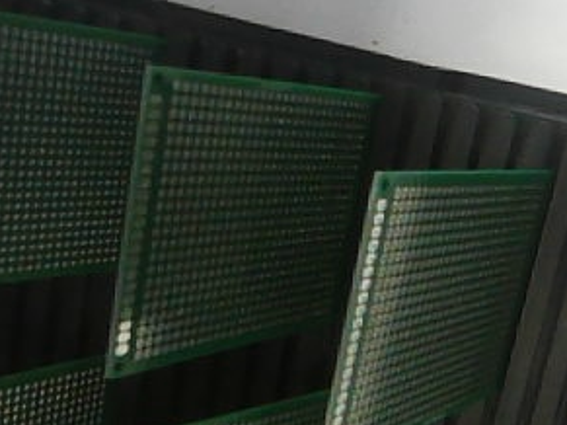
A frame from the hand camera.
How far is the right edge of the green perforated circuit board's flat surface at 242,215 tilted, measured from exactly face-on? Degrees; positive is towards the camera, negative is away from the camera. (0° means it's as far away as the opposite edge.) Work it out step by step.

Normal (right, down, forward): (0.79, 0.24, -0.57)
Result: -52

